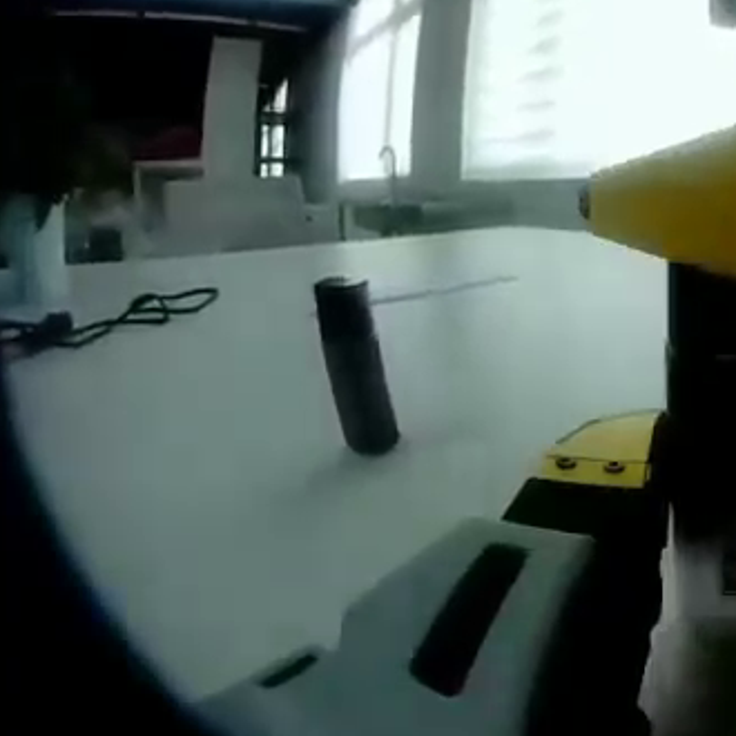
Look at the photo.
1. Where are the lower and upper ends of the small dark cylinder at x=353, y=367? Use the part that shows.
x=376, y=455 and x=339, y=277
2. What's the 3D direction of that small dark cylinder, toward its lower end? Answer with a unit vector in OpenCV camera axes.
x=0.15, y=0.92, z=0.36
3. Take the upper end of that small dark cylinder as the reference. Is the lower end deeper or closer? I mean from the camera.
Deeper
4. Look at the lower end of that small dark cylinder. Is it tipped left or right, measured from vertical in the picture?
Right
